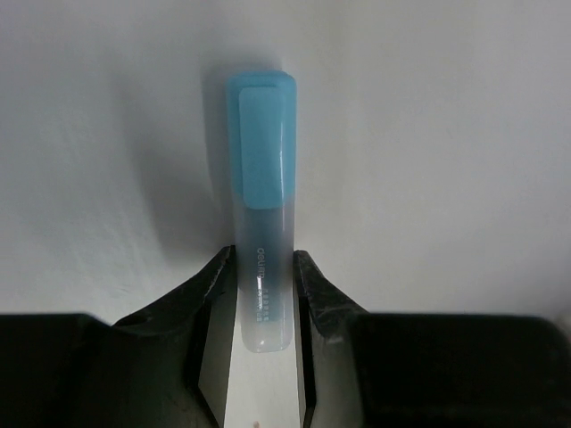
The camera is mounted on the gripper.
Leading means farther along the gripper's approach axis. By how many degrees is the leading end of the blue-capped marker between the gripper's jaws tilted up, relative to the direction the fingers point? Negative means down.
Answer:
65
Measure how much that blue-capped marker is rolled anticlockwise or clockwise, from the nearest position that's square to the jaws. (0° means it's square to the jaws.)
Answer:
0°
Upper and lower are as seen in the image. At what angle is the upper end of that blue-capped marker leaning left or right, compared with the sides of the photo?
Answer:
1° left
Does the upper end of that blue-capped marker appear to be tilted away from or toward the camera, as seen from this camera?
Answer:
toward
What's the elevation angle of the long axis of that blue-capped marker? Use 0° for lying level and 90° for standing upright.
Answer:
1°
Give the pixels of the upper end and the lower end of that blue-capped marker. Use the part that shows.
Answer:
(261, 70) and (265, 351)
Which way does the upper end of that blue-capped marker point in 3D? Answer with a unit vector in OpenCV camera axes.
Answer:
[0.01, -0.90, -0.43]
